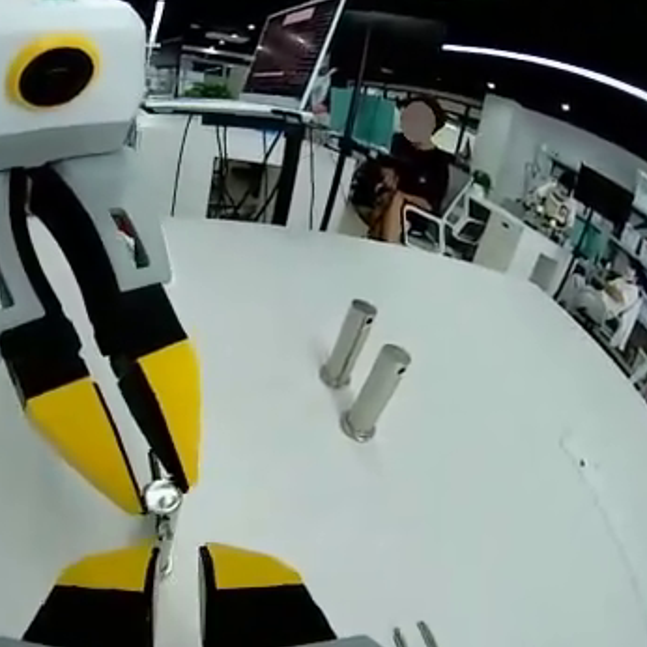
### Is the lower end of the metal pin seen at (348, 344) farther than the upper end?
Yes.

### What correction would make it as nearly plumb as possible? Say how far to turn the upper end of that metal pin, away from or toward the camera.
0°.

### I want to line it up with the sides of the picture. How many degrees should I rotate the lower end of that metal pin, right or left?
Turn it right by 24°.

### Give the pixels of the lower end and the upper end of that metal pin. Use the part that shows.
(329, 386) and (366, 302)

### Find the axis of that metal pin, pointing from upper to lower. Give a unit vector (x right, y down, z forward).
x=-0.33, y=0.83, z=0.46

